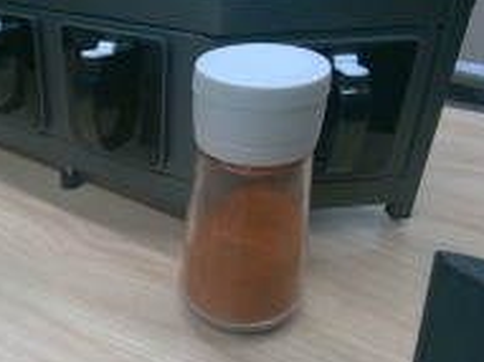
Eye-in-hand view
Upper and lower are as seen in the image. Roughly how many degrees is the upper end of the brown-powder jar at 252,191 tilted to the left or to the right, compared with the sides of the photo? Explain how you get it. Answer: Ends: upper 268,44; lower 237,331
Result: 6 deg to the right
